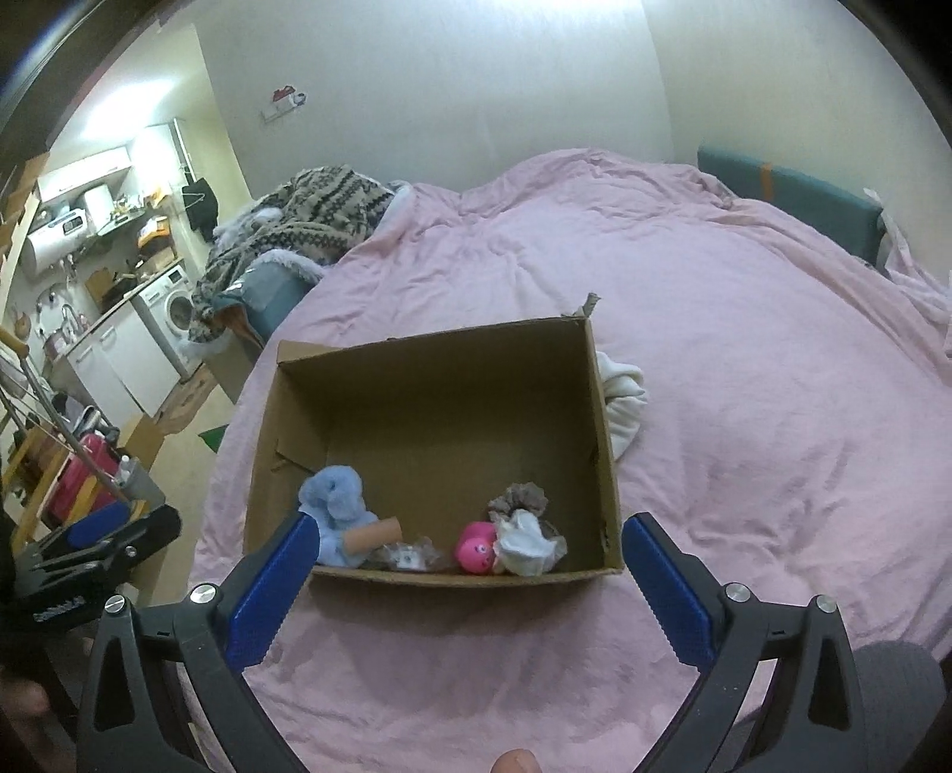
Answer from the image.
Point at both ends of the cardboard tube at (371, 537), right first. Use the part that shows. (400, 528) and (341, 546)
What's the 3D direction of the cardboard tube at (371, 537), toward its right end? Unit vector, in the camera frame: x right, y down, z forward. [0.90, -0.22, 0.39]
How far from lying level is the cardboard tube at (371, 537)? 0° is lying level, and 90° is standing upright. 16 degrees
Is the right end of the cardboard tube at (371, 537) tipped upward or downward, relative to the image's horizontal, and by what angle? Upward by 17 degrees
